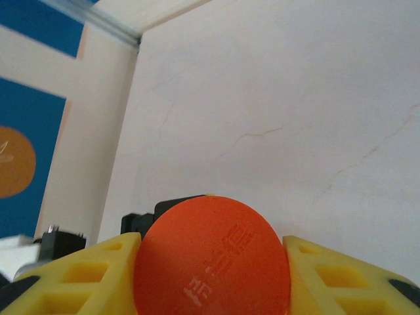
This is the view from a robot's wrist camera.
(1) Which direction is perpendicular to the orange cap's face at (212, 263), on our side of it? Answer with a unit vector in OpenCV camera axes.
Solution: (-0.02, -0.41, -0.91)
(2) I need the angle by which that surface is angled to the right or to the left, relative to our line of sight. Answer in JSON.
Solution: {"direction": "none", "degrees": 0}
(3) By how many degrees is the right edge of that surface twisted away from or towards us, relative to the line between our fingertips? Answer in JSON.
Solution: {"direction": "towards", "degrees": 1}
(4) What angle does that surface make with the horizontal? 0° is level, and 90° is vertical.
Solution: 42 deg.
